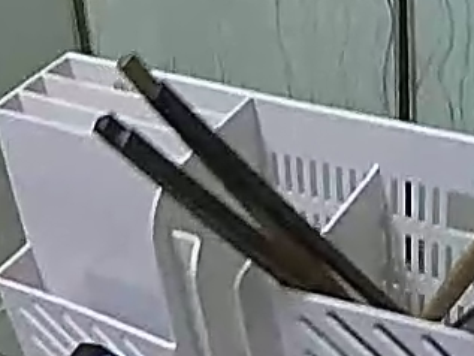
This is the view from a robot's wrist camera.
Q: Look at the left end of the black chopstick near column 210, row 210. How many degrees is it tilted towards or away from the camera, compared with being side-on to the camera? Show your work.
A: Ends: left column 98, row 118; right column 326, row 299
Axis, right to left (right, down, forward): (-0.67, -0.55, -0.50)
Result: 31 deg towards
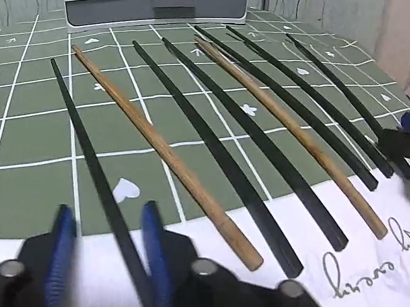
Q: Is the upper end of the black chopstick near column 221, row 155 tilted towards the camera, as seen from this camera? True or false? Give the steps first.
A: Ends: upper column 132, row 41; lower column 297, row 276
Axis, lower to upper (right, down, forward): (-0.45, -0.66, 0.60)
Result: false
